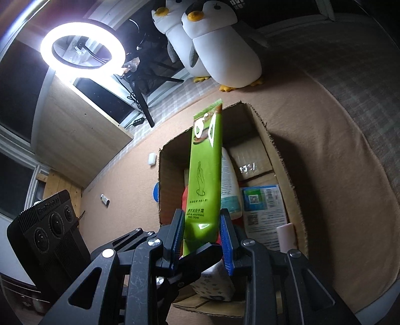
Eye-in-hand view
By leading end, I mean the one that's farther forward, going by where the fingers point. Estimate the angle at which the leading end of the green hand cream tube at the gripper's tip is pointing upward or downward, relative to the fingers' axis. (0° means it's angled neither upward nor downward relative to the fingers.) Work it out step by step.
Ends: upper x=207, y=99; lower x=201, y=257
Axis, lower to upper (right, down, forward): (0.05, -0.91, 0.40)
Fingers: (0.00, -0.19, 0.98)
Result: 55° up
